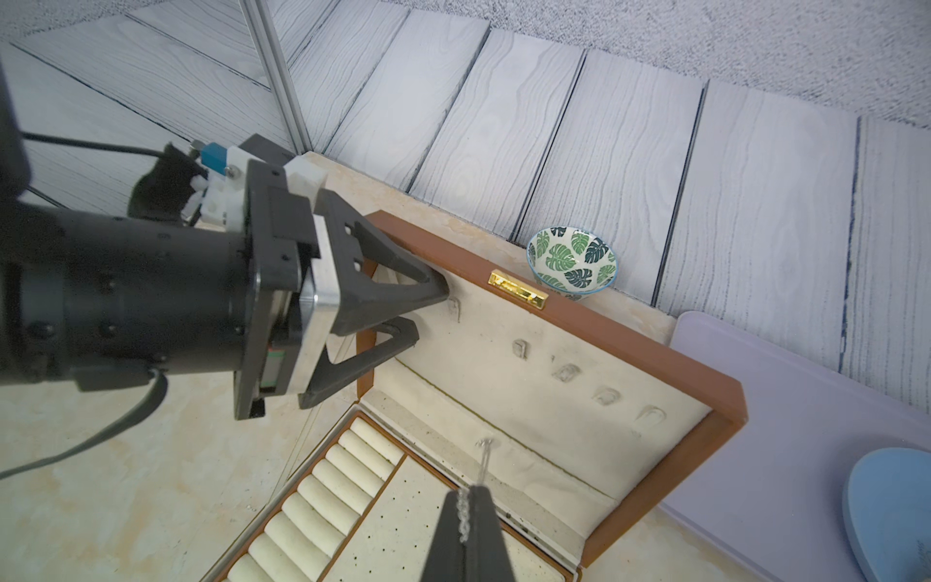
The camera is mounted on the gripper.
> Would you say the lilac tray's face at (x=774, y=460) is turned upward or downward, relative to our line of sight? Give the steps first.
Normal (right, down, forward): (0.04, -0.63, -0.77)
Result: upward
